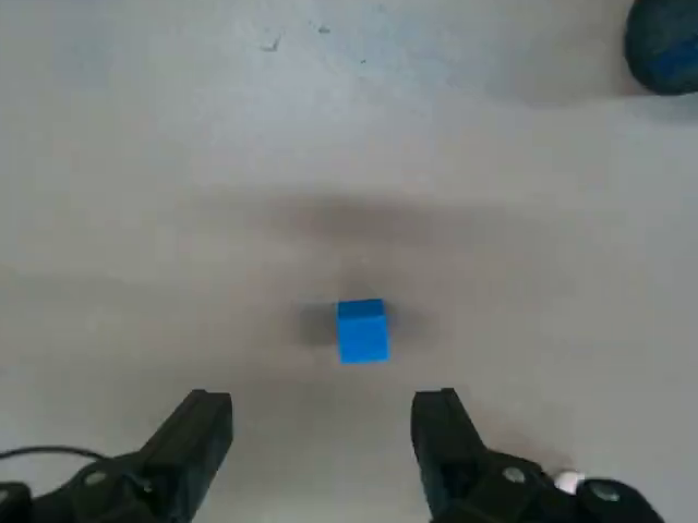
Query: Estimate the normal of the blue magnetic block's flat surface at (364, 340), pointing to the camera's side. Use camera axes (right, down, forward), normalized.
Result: [0.01, 0.13, -0.99]
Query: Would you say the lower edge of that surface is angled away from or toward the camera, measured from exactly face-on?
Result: Away from the camera
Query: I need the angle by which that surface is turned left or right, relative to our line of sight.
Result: 3 deg right
